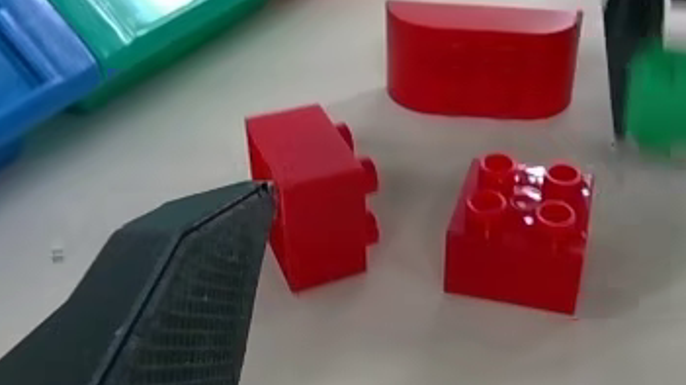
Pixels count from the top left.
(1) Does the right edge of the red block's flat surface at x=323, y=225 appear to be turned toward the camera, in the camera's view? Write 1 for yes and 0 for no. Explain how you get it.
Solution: Normal (right, down, forward): (0.30, 0.51, -0.80)
Result: 0
